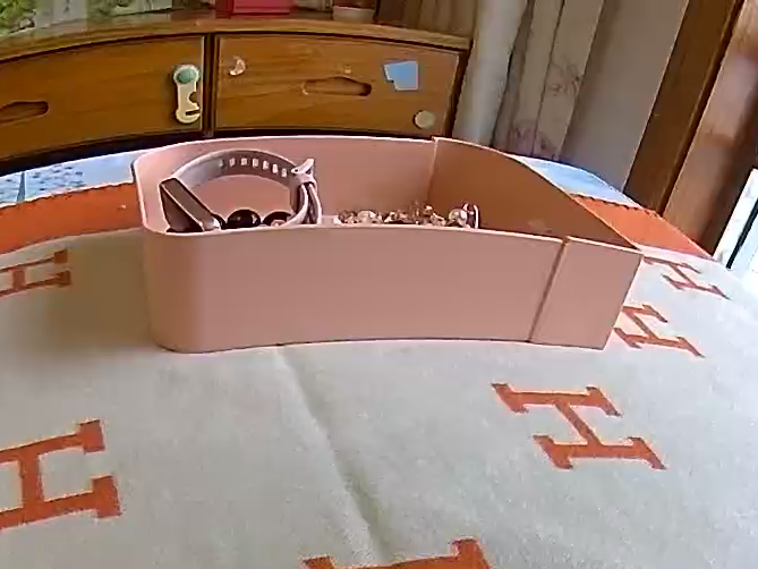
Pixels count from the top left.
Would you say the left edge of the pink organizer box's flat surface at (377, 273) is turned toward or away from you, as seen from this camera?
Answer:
toward me
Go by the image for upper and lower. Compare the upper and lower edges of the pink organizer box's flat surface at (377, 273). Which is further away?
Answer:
the lower edge
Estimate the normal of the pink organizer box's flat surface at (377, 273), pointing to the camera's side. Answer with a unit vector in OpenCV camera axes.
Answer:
[0.29, 0.46, -0.84]
